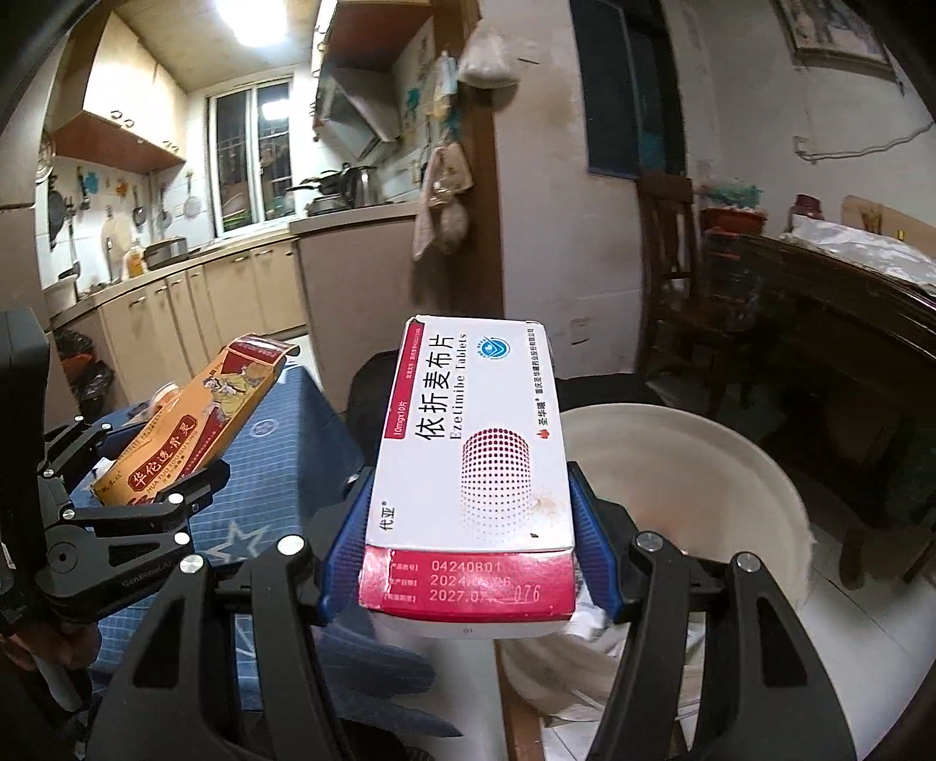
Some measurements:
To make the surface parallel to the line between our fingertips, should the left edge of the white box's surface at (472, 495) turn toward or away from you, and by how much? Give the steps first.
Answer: Normal (right, down, forward): x=-0.02, y=-0.67, z=-0.74
Line between the fingertips: x=1.00, y=0.00, z=-0.01
Result: Turn it 1 degree toward me
